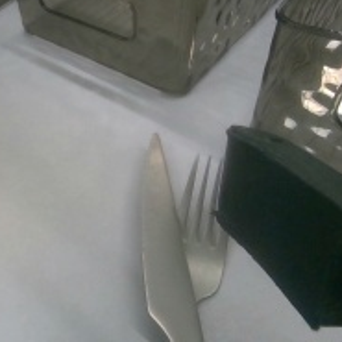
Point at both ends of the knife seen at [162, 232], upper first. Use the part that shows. [151, 136] and [175, 341]
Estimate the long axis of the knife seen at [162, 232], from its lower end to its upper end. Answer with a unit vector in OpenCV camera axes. [-0.10, -0.70, 0.71]
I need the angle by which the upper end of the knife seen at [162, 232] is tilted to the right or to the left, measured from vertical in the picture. Left by 7°
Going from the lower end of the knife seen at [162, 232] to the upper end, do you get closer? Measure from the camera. No
